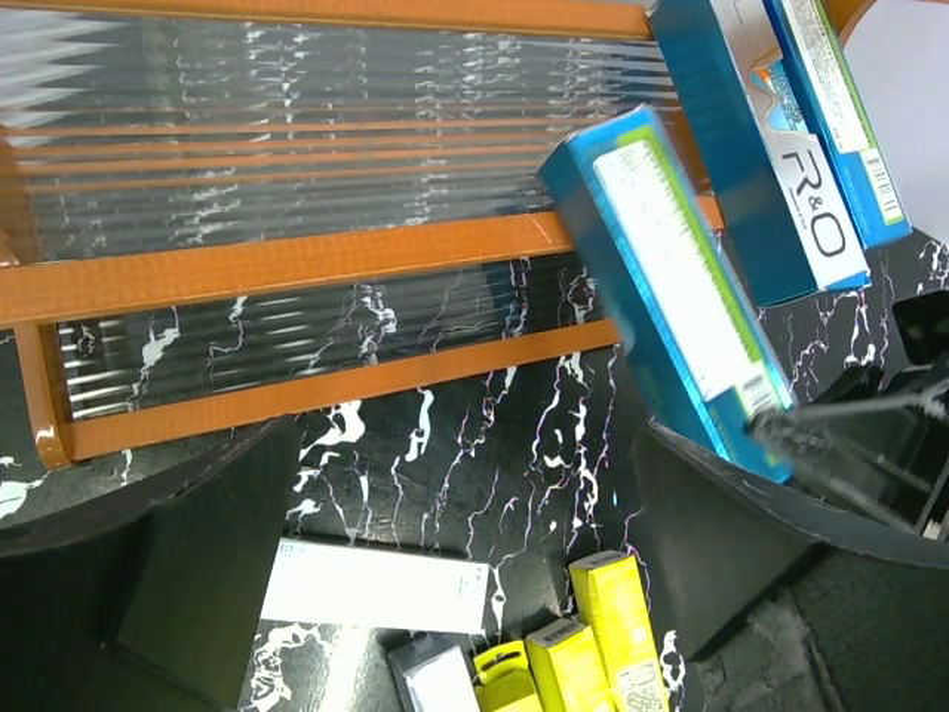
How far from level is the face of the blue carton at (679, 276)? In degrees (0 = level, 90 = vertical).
8 deg
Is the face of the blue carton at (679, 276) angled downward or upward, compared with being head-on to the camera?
up
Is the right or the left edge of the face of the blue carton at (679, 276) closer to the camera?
left
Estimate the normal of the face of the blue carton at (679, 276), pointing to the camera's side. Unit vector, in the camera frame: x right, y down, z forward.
[0.26, -0.11, -0.96]
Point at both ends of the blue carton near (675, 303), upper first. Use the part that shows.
(590, 123) and (760, 489)
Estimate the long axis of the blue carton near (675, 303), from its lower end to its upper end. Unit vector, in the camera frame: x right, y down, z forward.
[-0.42, -0.91, 0.00]
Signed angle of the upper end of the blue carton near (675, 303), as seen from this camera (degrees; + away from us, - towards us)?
-4
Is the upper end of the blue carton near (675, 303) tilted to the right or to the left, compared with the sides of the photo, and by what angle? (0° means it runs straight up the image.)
left by 25 deg
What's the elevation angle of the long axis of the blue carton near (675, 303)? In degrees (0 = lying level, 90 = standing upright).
0 deg
